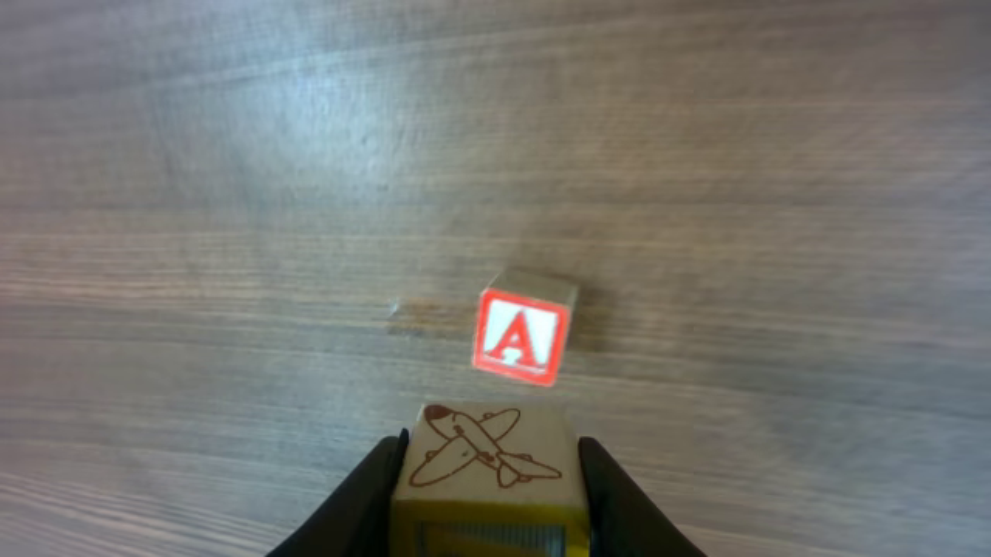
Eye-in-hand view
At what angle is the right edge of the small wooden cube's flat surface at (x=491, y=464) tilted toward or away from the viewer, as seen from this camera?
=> 1° toward.
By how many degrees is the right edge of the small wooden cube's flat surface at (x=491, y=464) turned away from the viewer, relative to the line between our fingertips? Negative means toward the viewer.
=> -1
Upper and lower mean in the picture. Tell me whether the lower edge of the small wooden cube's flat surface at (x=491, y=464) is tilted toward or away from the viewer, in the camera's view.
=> Toward.
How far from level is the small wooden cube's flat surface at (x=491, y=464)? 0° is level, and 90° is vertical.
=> 86°.
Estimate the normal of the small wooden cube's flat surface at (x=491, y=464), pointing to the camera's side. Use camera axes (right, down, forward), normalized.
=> [-0.01, -0.94, -0.34]
